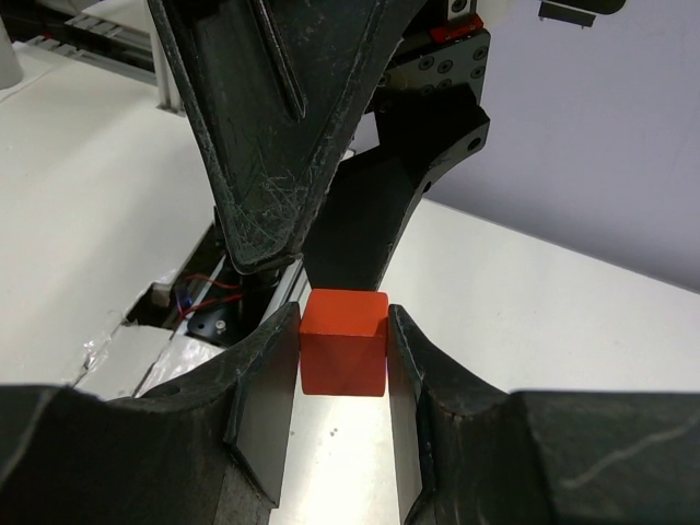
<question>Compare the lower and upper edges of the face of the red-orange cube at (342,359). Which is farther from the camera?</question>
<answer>Lower</answer>
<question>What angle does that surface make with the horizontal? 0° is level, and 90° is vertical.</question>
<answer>67 deg</answer>
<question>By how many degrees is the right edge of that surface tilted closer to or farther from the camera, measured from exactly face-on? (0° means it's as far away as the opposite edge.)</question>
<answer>4 deg closer</answer>
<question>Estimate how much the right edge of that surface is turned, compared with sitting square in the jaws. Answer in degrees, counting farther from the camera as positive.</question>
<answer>-1</answer>
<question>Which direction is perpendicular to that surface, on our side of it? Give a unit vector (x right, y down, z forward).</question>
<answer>[-0.04, 0.44, -0.90]</answer>
